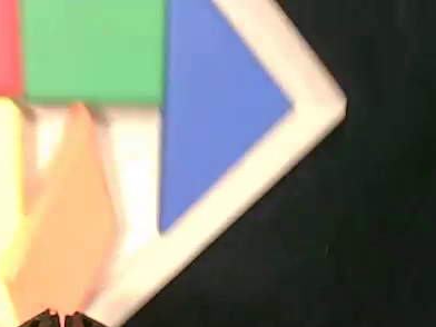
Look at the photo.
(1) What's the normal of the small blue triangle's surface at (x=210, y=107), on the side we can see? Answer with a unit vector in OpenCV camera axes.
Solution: [0.32, 0.11, -0.94]
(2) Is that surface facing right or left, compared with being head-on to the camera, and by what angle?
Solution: 18 deg right
